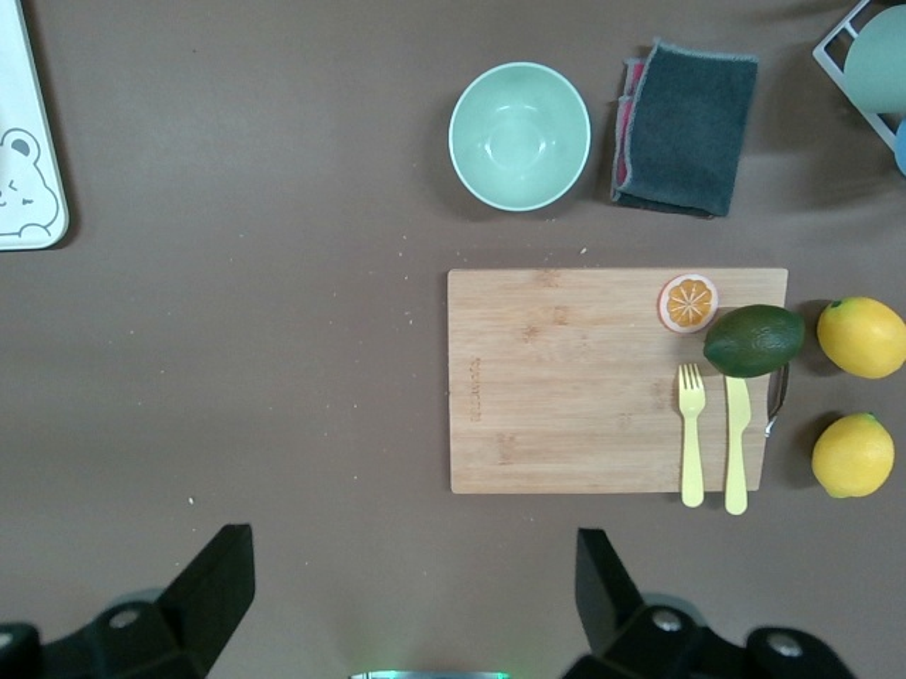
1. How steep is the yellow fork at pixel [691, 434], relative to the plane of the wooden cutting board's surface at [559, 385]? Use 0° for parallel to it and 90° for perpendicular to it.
3 degrees
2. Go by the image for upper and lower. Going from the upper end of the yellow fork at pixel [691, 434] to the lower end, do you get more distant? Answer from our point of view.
yes
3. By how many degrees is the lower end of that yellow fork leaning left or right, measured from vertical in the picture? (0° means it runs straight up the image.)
1 degree right
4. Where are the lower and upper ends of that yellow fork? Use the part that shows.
[692, 507] and [690, 364]
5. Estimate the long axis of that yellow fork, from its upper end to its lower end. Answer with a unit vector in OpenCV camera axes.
x=0.14, y=0.95, z=0.28
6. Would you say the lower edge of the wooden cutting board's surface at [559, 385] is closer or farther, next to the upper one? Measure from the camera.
farther
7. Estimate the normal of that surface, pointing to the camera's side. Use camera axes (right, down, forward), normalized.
x=-0.03, y=0.23, z=-0.97
